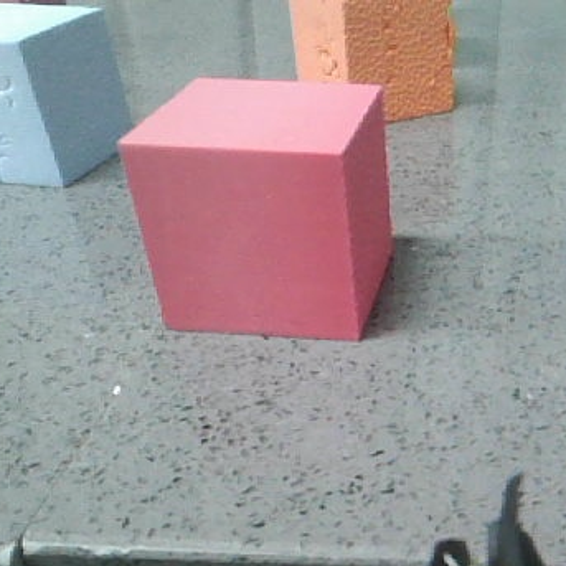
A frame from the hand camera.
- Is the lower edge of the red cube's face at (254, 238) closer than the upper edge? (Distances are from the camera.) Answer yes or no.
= no
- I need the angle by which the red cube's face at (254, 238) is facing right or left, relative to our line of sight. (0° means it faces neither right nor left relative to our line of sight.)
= 20° left
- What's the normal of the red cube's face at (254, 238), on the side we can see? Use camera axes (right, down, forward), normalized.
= x=-0.28, y=0.49, z=-0.83
